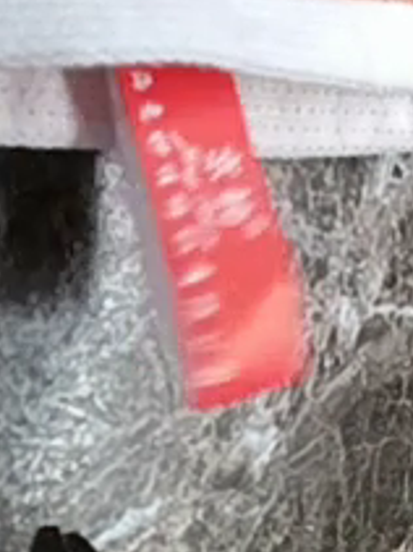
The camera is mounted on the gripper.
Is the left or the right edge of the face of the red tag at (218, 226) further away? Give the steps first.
Normal (right, down, forward): (0.26, -0.05, -0.96)
Result: The right edge
